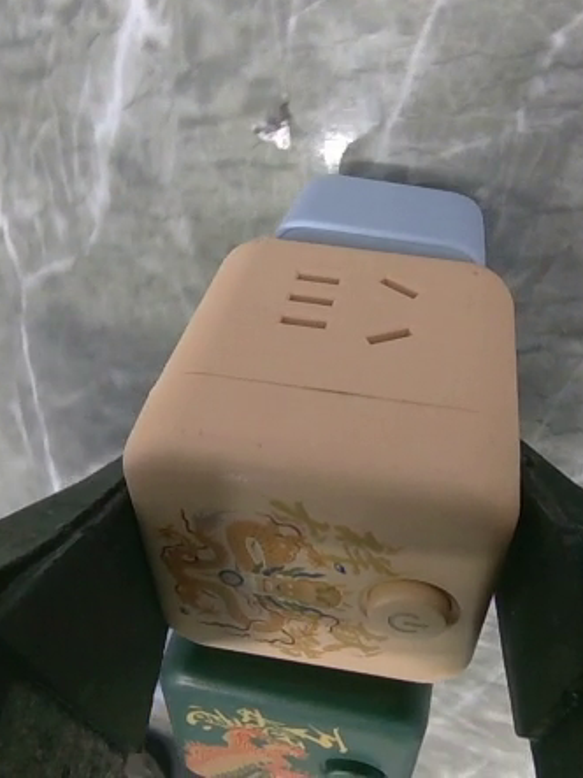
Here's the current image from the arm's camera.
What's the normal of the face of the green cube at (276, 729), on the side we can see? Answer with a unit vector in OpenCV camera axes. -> x=-0.26, y=0.61, z=-0.74
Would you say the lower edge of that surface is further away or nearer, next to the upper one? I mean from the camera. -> Further away.
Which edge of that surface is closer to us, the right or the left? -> Right.
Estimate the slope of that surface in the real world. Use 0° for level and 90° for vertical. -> 12°.
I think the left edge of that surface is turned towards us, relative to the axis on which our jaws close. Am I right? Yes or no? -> No.
